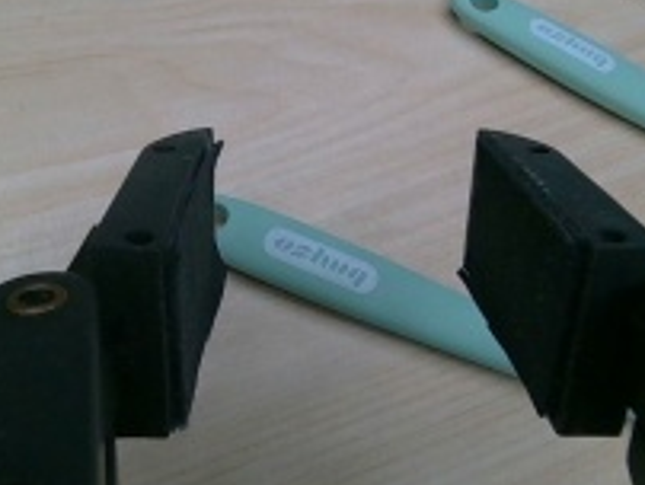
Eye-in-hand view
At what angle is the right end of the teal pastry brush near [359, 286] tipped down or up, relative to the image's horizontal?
Down by 25 degrees
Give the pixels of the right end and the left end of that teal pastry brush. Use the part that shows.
[521, 360] and [207, 216]
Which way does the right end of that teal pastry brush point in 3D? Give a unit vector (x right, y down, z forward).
x=0.91, y=0.41, z=-0.02
